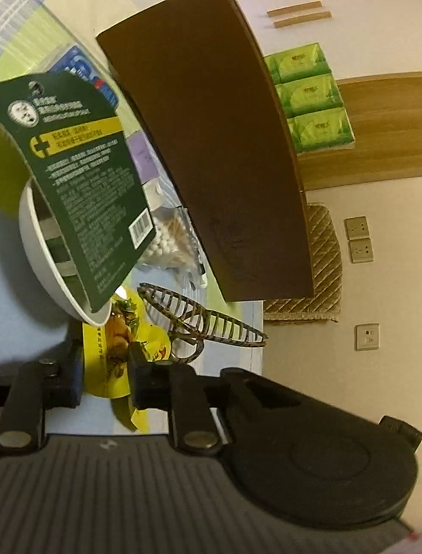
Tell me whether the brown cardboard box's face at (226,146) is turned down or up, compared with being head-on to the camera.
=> down
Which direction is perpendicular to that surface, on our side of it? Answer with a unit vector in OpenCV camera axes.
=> (-0.17, 0.73, -0.66)
